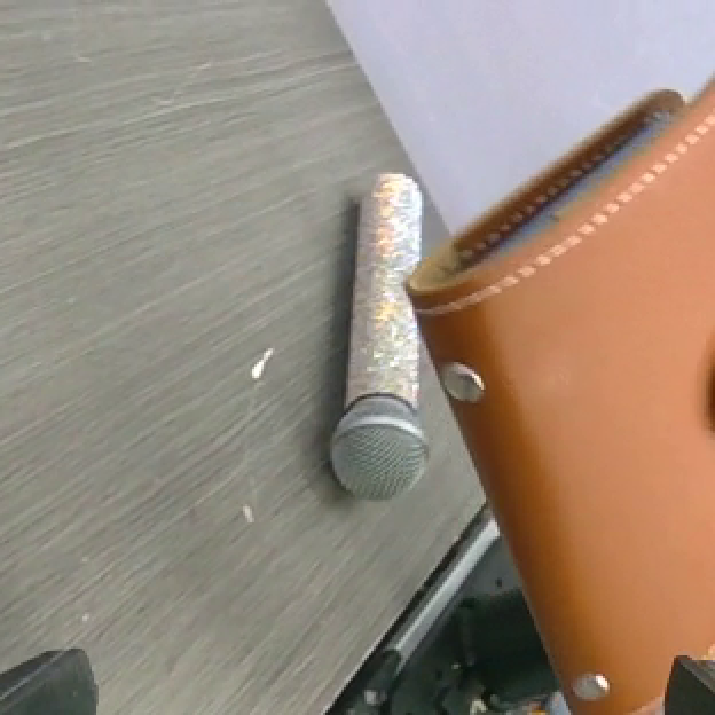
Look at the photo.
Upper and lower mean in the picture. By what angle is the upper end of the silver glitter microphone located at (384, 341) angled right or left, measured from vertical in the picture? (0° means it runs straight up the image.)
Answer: 2° right
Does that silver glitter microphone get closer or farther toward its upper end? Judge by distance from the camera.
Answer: Farther
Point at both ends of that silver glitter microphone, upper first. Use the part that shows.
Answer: (389, 174) and (379, 499)
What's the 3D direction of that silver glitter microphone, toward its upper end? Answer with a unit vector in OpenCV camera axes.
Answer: [0.04, -0.70, 0.71]
